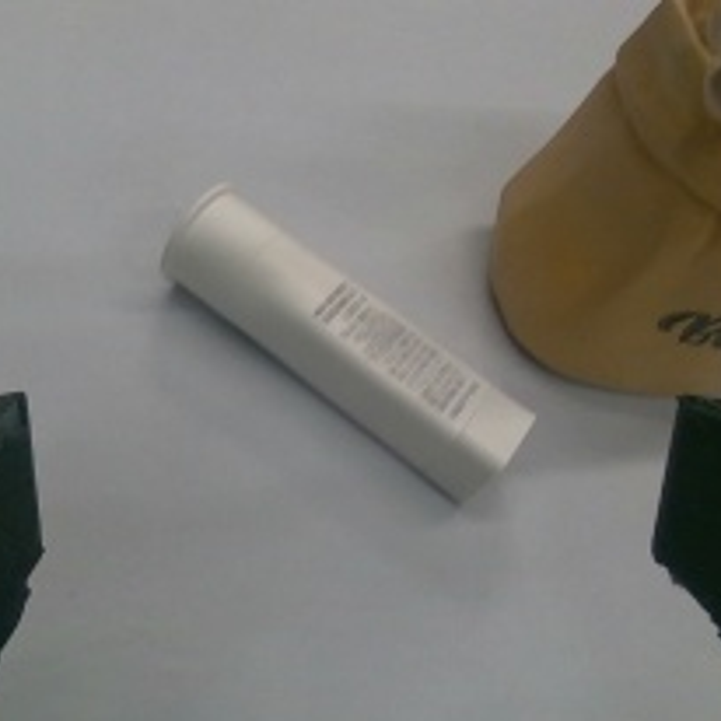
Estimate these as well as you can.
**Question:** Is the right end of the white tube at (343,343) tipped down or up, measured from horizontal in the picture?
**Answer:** Down.

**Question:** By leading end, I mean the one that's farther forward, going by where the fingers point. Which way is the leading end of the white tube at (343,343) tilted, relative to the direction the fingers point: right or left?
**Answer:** Left.

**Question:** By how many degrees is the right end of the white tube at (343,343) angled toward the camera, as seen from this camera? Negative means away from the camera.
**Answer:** 6

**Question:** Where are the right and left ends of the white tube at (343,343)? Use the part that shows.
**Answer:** (501,469) and (185,217)

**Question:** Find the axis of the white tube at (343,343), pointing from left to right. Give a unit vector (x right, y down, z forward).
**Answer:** (0.78, 0.62, -0.06)

